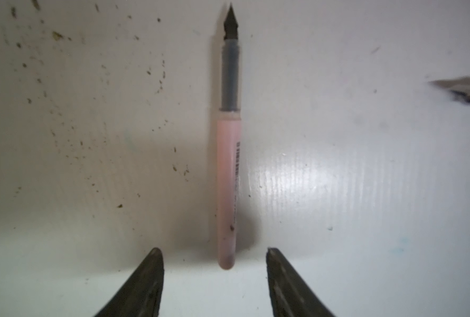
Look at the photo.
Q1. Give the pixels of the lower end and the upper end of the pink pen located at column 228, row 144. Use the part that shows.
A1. column 225, row 269 and column 231, row 5

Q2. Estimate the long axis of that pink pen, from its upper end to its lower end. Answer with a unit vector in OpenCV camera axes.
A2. [-0.03, 0.96, 0.27]

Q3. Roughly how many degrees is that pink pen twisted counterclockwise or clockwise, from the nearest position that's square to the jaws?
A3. 0 degrees

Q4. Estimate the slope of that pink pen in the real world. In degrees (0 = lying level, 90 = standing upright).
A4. 1 degree

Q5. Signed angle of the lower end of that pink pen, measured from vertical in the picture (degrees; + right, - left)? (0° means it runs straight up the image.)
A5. -1

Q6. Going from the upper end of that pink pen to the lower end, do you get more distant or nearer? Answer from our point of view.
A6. more distant

